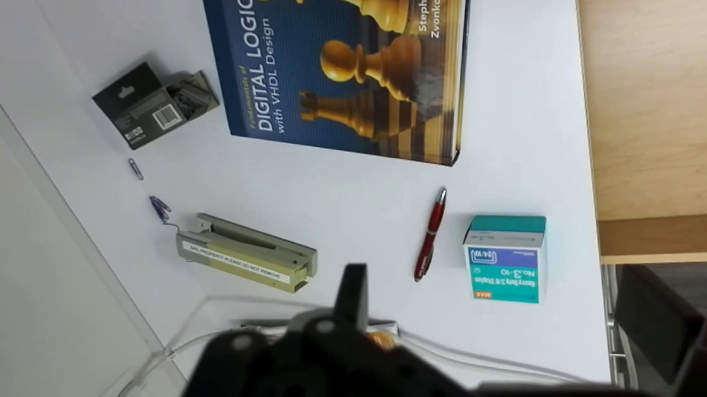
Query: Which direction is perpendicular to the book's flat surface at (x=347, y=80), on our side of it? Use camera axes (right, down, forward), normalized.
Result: [-0.41, 0.43, -0.80]
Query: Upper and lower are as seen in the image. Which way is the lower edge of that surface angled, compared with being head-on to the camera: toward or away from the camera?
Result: Away from the camera
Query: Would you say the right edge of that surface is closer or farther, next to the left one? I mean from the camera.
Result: Closer
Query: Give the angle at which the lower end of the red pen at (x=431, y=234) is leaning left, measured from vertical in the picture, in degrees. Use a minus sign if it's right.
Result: 16
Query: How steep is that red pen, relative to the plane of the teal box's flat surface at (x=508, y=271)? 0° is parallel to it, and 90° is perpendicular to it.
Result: 2 degrees
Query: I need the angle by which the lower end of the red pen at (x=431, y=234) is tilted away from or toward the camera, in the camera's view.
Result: 35 degrees away from the camera
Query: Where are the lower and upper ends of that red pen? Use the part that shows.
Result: (x=418, y=282) and (x=444, y=187)
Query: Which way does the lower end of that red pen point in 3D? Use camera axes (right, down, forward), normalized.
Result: [-0.13, 0.83, 0.54]
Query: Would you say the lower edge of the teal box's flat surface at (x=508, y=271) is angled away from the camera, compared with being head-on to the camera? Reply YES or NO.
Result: YES
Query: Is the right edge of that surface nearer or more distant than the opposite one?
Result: Nearer
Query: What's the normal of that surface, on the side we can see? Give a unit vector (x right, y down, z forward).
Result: [-0.41, 0.48, -0.78]
